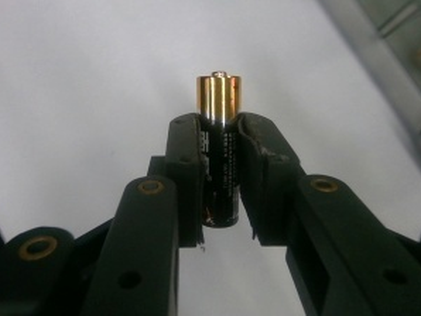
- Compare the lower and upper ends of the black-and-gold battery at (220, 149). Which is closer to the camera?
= Upper.
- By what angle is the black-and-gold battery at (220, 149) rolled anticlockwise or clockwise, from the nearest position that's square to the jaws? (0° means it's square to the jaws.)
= 2° anticlockwise.
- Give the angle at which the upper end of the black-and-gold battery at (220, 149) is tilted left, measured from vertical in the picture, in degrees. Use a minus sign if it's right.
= 1
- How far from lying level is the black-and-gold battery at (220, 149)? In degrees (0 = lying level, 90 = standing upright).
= 10°.
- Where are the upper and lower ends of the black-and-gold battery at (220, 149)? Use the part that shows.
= (219, 72) and (221, 227)
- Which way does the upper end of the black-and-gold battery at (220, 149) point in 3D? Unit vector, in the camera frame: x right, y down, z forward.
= [-0.02, -0.98, -0.17]
